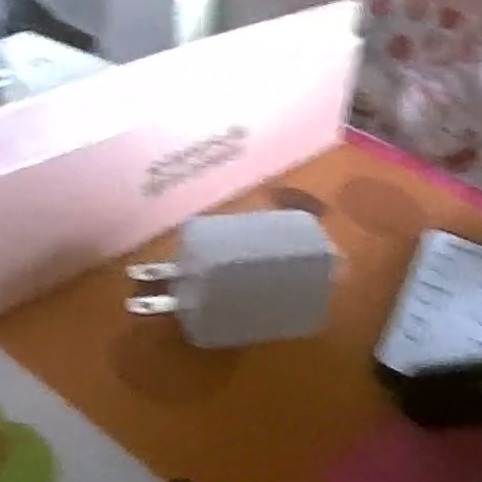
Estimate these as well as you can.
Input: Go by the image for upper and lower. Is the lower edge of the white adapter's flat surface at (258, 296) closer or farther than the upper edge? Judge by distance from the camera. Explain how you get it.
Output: Normal (right, down, forward): [0.39, 0.53, -0.75]
Result: farther
